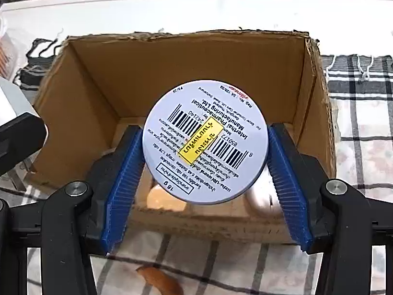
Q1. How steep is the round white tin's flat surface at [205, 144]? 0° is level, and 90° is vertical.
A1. 19°.

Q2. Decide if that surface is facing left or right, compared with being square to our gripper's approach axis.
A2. Left.

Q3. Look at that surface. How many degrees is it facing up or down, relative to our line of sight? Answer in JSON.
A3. {"direction": "up", "degrees": 7}

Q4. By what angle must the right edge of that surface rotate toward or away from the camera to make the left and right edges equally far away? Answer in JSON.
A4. {"turn": "away", "degrees": 6}

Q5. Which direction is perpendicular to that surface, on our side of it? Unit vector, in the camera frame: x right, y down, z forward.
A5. [-0.13, -0.11, -0.98]

